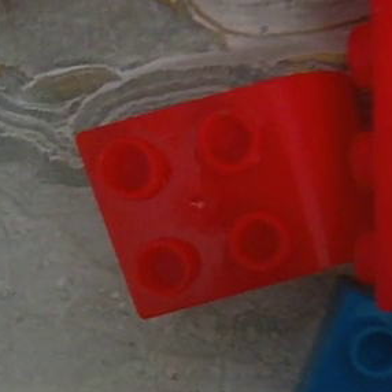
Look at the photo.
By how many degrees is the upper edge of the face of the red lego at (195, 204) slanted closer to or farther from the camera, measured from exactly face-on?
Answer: Closer to the camera by 3 degrees.
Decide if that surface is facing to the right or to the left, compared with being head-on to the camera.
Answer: To the left.
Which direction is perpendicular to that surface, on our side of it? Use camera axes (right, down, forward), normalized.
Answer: x=-0.15, y=0.03, z=-0.99
